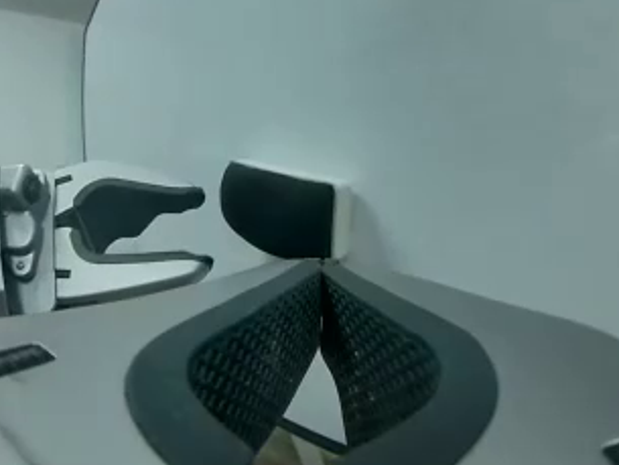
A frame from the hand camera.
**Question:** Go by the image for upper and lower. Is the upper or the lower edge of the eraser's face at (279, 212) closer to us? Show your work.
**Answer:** Normal (right, down, forward): (-0.64, 0.20, -0.75)
Result: The upper edge

